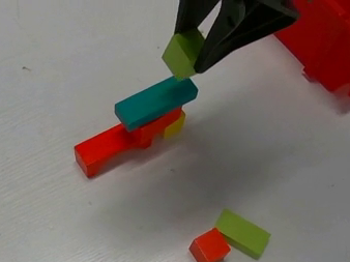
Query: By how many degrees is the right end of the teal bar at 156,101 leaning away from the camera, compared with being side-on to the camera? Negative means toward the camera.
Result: 23
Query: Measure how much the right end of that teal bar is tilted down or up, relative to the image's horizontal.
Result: Up by 26°.
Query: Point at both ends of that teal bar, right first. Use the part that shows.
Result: 195,83 and 118,120
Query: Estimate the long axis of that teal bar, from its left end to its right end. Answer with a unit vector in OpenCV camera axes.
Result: x=0.83, y=-0.39, z=0.39
